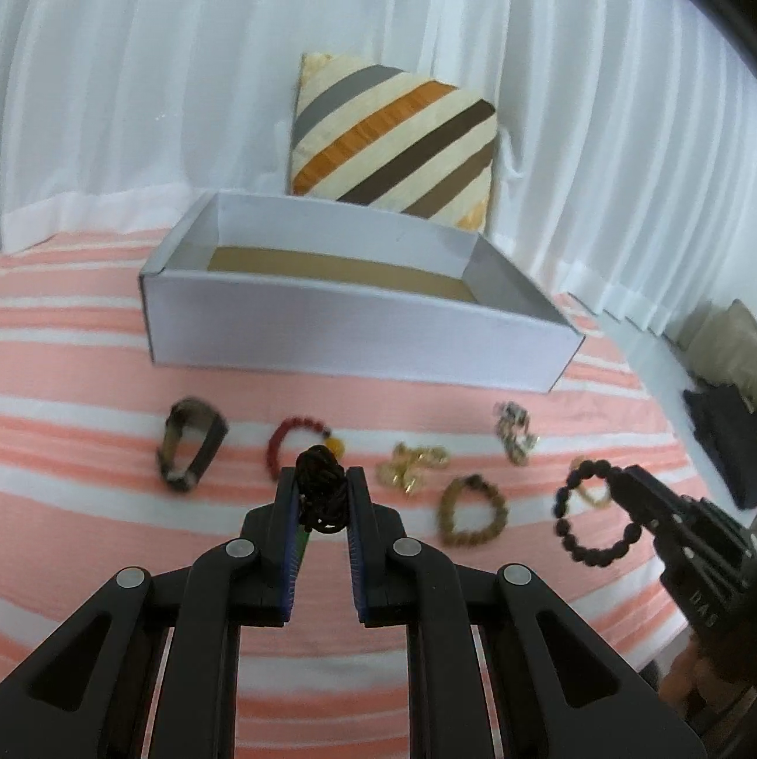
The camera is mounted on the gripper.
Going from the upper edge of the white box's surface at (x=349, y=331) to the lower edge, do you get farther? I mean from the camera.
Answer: Yes.
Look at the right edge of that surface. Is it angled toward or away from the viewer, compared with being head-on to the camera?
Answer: Away from the viewer.
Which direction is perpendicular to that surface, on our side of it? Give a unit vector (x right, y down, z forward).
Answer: (0.19, 0.68, -0.71)
